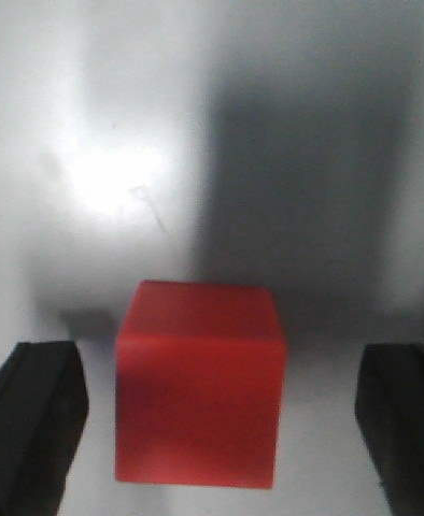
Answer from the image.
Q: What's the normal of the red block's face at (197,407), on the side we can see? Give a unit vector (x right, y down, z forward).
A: x=-0.06, y=0.25, z=-0.97
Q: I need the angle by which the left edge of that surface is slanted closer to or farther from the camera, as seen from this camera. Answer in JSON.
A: {"direction": "farther", "degrees": 6}
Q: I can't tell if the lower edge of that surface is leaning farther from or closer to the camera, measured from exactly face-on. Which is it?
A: Farther
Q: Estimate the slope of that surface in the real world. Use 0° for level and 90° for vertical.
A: 3°
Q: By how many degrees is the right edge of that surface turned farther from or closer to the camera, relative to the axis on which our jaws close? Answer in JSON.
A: {"direction": "closer", "degrees": 4}
